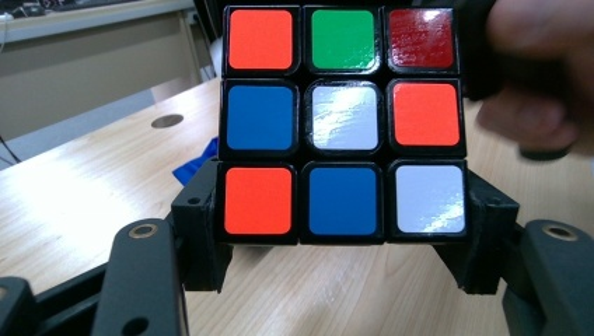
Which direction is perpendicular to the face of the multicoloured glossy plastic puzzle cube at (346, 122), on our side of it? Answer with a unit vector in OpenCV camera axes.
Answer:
[-0.03, -0.08, -1.00]
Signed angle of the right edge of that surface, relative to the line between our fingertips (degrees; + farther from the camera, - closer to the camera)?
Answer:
-2
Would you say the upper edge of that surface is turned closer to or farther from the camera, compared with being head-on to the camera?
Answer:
Farther.
